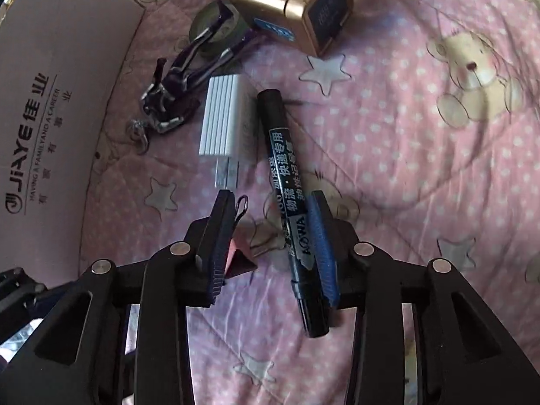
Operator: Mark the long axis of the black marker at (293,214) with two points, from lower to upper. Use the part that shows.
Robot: (316,337) and (268,89)
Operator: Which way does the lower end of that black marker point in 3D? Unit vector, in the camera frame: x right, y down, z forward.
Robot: [0.18, 0.98, -0.02]
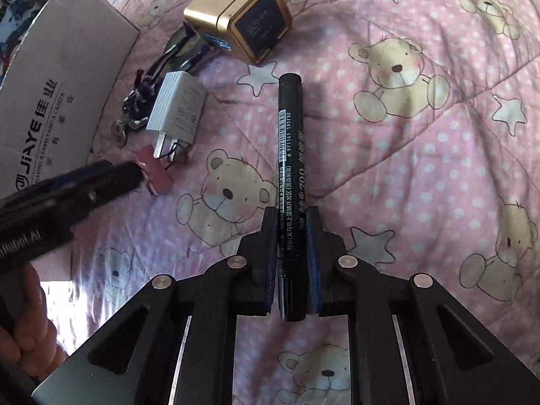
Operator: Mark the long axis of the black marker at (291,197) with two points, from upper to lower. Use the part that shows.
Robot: (290,73) and (292,321)
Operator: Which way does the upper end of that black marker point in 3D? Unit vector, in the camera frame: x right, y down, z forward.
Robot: [0.01, -0.99, 0.11]
